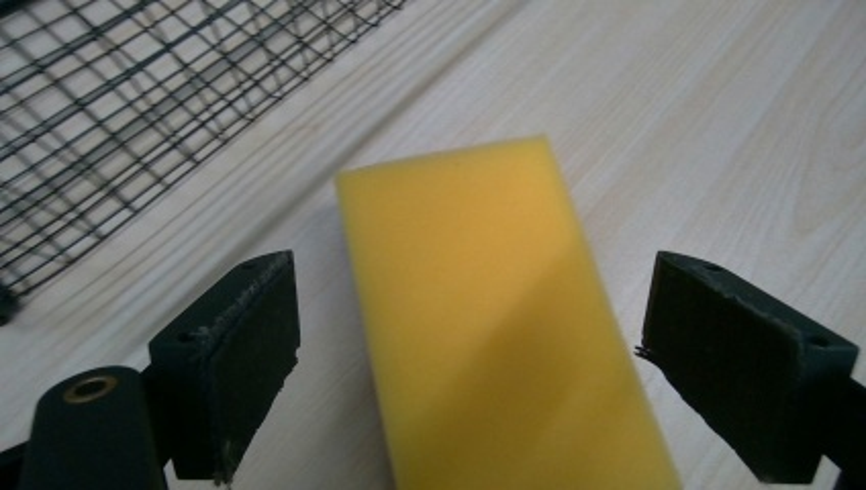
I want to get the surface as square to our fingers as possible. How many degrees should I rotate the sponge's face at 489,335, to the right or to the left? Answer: turn it 4 degrees left
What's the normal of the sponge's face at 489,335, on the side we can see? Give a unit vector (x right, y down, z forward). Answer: [0.06, -0.33, -0.94]
